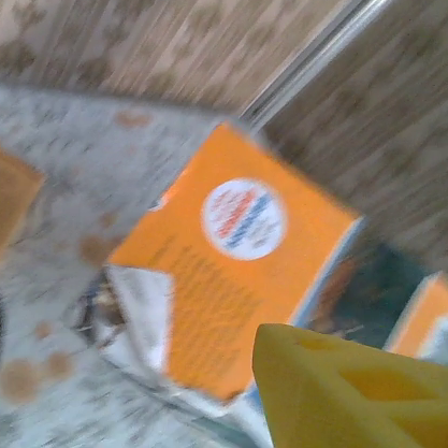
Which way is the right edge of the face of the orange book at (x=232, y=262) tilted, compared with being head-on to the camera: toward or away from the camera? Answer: Away.
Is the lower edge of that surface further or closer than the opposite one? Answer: Closer.
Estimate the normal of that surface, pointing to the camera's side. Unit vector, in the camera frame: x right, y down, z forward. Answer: x=0.32, y=-0.27, z=-0.91
